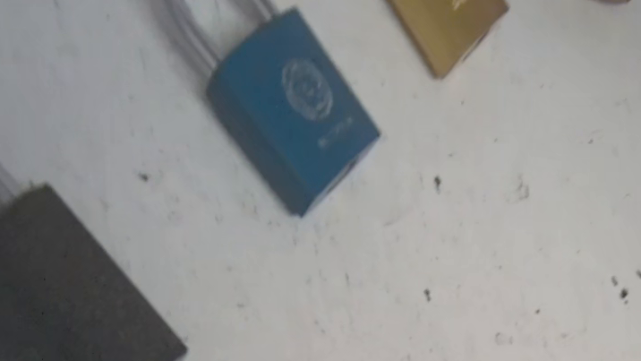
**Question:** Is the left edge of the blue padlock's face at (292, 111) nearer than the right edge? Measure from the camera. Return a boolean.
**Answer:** True

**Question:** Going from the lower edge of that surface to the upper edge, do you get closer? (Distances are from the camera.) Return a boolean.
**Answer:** False

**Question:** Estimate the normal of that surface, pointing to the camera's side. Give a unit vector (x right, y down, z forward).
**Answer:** (0.40, -0.48, -0.78)

